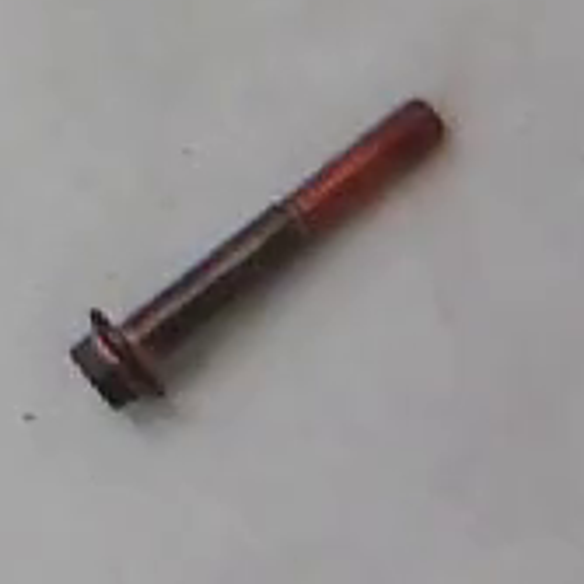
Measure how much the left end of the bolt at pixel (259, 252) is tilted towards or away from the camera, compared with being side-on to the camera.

3° towards.

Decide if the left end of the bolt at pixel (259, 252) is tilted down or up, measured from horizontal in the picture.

Down.

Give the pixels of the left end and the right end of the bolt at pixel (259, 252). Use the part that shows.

(90, 382) and (437, 114)

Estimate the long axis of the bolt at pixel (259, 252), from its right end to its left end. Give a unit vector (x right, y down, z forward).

x=-0.79, y=0.62, z=-0.06

